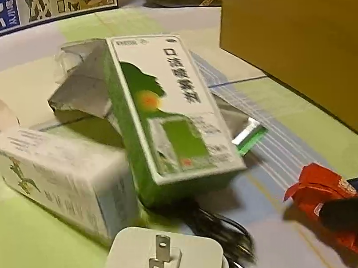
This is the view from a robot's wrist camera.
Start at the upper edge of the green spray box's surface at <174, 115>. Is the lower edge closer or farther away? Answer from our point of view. Closer.
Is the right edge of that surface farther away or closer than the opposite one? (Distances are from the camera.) Farther away.
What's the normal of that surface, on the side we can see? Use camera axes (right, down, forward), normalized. (0.27, -0.55, -0.79)
